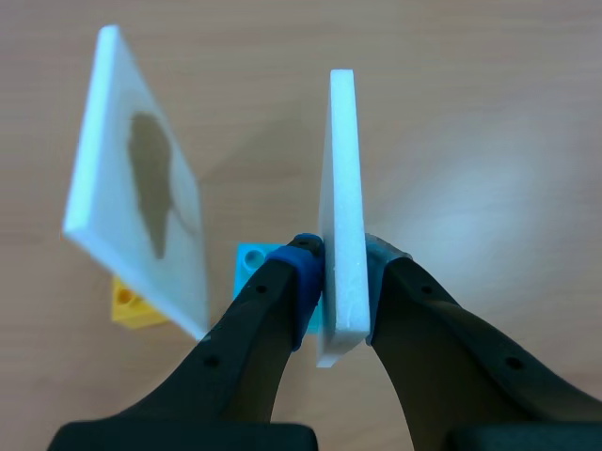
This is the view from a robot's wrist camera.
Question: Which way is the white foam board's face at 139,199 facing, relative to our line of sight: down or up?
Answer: Up

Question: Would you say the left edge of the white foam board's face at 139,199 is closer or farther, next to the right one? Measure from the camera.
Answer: Closer

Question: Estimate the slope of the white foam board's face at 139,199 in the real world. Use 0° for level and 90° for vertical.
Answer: 88 degrees

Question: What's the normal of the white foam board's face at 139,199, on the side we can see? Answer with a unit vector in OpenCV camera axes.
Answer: x=0.98, y=-0.17, z=0.03

